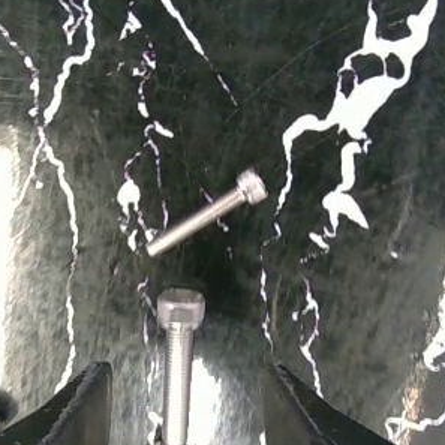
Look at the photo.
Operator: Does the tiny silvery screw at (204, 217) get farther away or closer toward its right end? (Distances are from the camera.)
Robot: closer
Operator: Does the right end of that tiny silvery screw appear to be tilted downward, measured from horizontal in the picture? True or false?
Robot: false
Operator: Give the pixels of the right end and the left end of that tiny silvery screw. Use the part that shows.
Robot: (262, 182) and (147, 252)
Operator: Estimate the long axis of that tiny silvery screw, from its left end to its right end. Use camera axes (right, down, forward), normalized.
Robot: (0.85, -0.50, -0.18)
